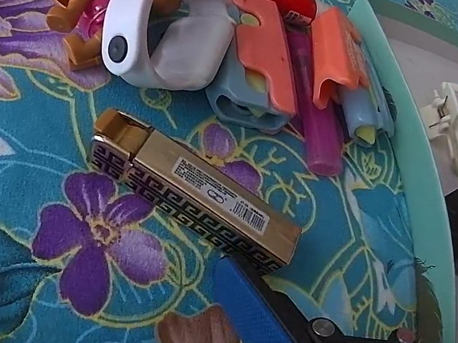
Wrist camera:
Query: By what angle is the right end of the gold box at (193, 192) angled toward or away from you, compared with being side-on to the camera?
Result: Away by 7 degrees
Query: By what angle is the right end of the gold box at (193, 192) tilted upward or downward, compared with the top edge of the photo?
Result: Down by 33 degrees
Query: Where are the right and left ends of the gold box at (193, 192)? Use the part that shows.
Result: (292, 259) and (92, 127)
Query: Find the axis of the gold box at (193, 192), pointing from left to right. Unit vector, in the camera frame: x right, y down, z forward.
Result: (0.83, 0.54, 0.15)
